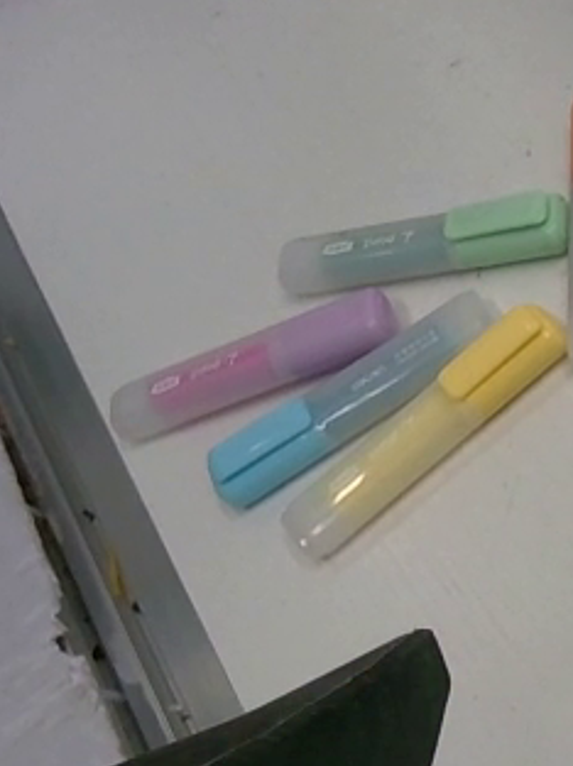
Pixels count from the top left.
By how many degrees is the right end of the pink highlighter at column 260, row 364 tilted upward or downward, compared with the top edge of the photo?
Up by 22°.
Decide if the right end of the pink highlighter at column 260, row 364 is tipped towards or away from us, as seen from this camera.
Towards.
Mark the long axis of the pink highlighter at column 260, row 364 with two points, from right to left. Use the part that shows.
column 394, row 310 and column 113, row 423
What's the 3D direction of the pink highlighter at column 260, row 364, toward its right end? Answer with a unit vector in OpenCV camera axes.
x=0.80, y=-0.37, z=-0.48
